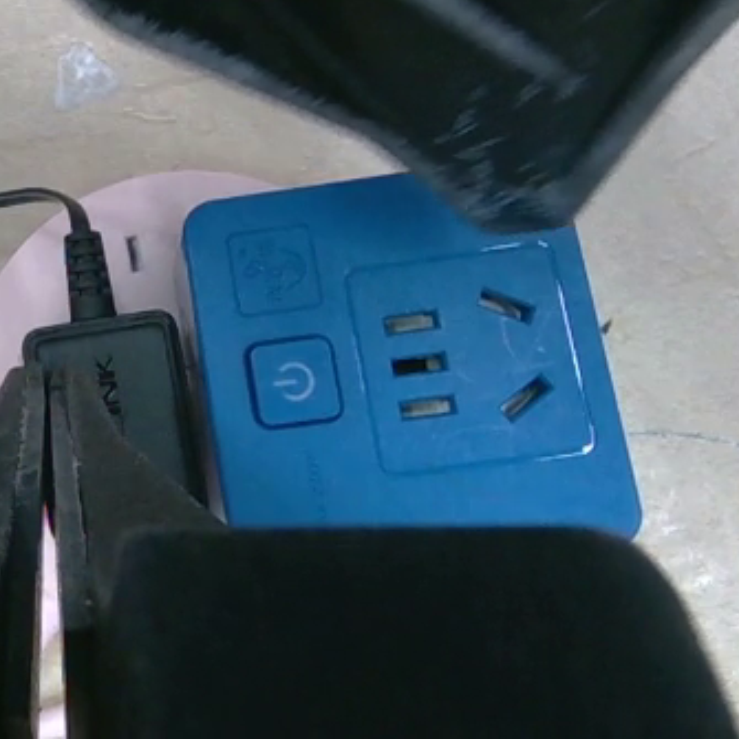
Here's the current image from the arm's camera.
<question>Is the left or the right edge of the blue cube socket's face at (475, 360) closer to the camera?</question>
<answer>Left.</answer>
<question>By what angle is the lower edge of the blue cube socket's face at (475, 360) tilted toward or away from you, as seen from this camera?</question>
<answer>3° toward.</answer>
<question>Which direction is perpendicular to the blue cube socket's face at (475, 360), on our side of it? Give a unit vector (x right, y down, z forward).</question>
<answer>(0.20, -0.04, -0.98)</answer>
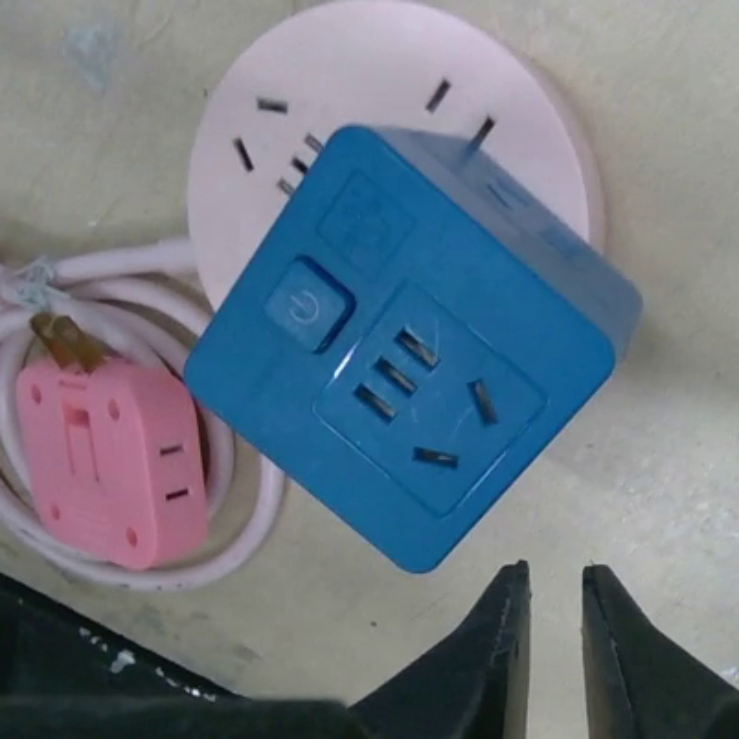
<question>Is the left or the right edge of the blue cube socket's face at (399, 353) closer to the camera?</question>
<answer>Right.</answer>
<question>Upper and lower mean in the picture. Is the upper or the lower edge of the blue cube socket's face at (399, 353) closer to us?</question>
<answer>Upper.</answer>
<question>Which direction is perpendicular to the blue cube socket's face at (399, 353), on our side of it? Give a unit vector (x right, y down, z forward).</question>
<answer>(-0.36, 0.16, -0.92)</answer>
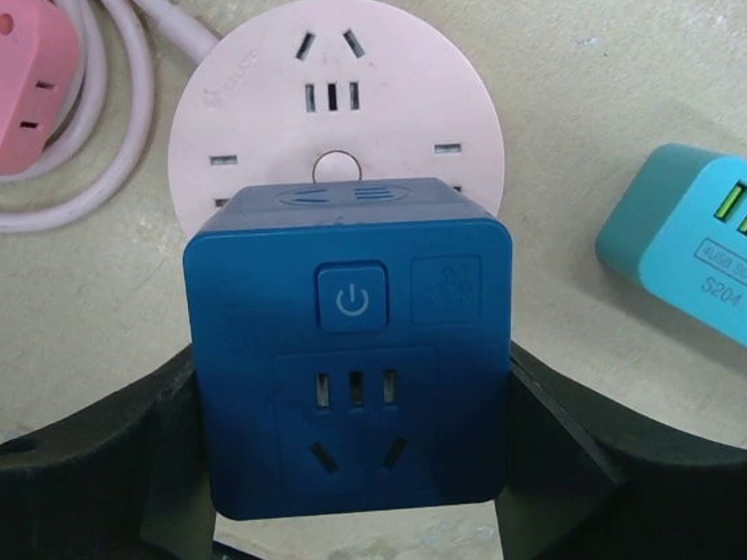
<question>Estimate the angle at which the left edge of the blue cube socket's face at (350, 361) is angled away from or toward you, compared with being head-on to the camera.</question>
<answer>3° toward.</answer>
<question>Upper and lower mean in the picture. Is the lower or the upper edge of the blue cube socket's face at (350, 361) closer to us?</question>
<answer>Upper.</answer>
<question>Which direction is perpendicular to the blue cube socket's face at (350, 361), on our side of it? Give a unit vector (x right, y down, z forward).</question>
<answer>(0.09, 0.24, -0.97)</answer>
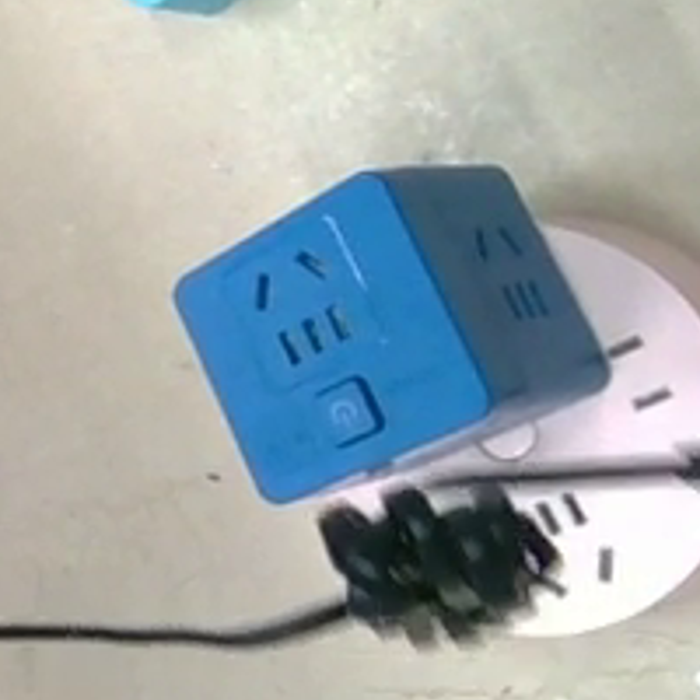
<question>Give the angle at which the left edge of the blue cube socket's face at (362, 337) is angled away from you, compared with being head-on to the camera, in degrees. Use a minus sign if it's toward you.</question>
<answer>29</answer>
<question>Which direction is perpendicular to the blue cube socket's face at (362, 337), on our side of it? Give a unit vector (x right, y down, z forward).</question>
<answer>(-0.50, 0.10, -0.86)</answer>
